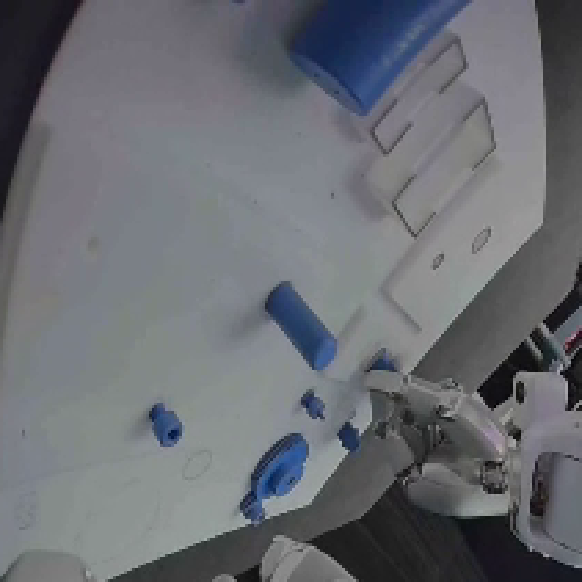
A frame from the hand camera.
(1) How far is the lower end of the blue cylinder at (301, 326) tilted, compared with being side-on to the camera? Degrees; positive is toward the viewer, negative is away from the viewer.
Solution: 32
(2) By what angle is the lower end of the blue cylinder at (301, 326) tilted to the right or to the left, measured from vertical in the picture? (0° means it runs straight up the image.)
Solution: 39° to the right
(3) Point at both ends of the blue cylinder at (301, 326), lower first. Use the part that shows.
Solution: (328, 361) and (272, 291)
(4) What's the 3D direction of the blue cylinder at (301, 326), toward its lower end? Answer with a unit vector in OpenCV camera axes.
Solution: [0.58, 0.57, -0.58]
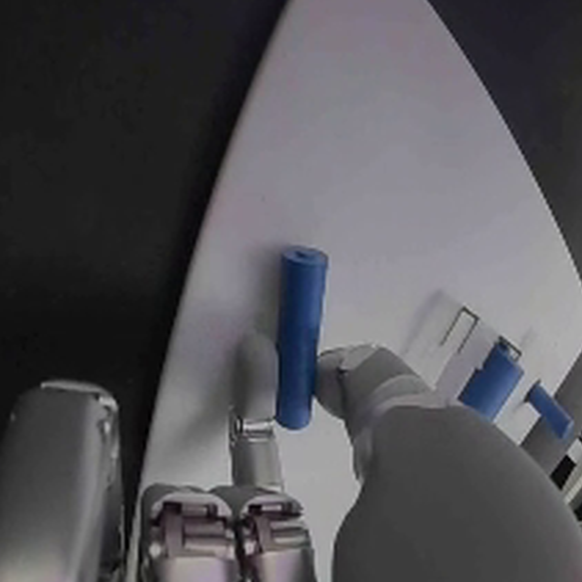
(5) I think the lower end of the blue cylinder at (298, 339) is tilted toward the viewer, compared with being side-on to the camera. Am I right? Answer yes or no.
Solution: no
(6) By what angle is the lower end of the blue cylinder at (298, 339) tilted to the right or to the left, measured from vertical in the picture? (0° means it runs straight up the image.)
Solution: 4° to the left
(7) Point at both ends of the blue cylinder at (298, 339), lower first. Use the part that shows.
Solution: (291, 429) and (305, 248)
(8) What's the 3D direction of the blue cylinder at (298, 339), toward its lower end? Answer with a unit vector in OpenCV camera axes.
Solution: [-0.08, 0.94, 0.33]
